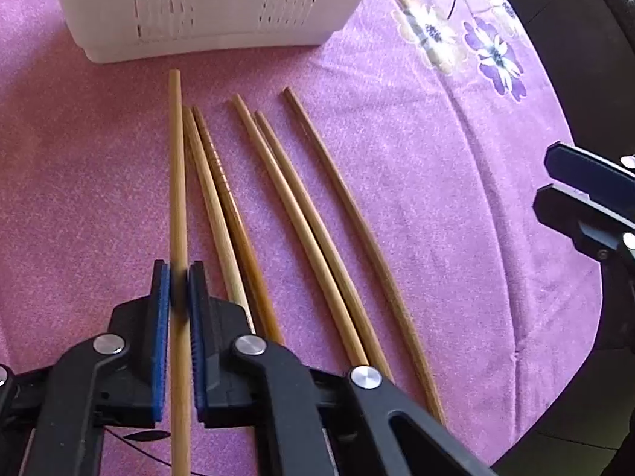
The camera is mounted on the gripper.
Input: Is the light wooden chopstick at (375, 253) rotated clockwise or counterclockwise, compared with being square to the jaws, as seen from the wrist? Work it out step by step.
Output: Ends: upper (284, 89); lower (439, 425)
Axis, lower to upper (right, down, forward): (-0.46, -0.88, -0.10)
Fingers: (-0.36, -0.40, 0.84)
Result: CCW
